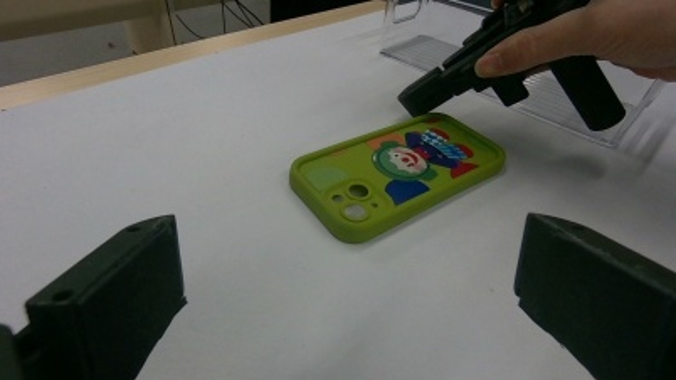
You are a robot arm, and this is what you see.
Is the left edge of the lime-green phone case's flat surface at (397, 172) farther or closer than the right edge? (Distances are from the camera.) closer
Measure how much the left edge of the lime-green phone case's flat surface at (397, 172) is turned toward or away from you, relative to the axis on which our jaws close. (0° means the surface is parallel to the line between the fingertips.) 4° toward me
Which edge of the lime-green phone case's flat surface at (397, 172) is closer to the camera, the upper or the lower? the lower edge
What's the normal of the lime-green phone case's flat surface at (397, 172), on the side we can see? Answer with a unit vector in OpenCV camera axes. x=0.11, y=-0.74, z=-0.66
